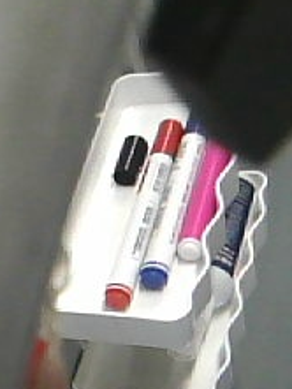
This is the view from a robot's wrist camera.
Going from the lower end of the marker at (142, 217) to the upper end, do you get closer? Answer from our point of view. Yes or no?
no
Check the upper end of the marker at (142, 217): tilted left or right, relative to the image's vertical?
right
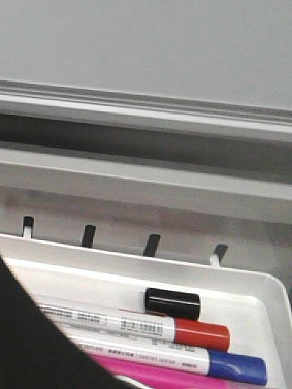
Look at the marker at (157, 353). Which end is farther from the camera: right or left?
right
